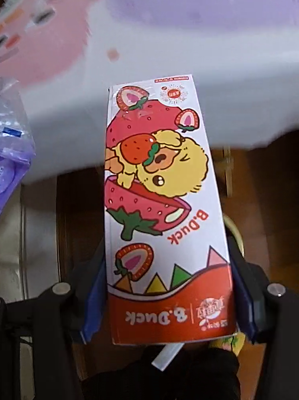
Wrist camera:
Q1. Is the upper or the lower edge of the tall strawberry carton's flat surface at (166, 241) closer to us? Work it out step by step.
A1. Normal (right, down, forward): [-0.12, -0.36, -0.92]
Result: The lower edge

